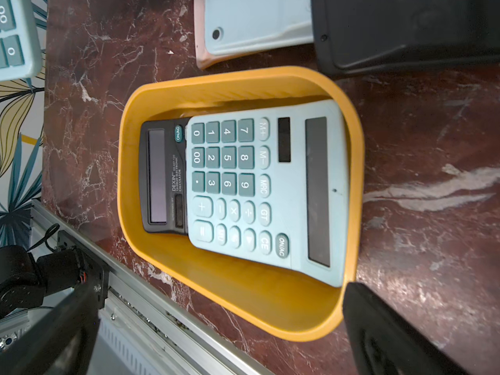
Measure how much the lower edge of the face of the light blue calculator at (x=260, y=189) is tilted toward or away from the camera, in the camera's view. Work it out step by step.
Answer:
Normal (right, down, forward): [-0.43, 0.12, -0.89]
Result: 8° away from the camera
